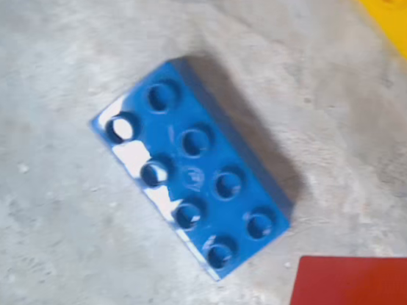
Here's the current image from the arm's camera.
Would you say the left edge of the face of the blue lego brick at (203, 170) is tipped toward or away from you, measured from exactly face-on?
away from me
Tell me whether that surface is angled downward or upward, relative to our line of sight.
downward
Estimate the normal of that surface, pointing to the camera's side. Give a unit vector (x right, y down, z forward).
[-0.21, 0.24, -0.95]
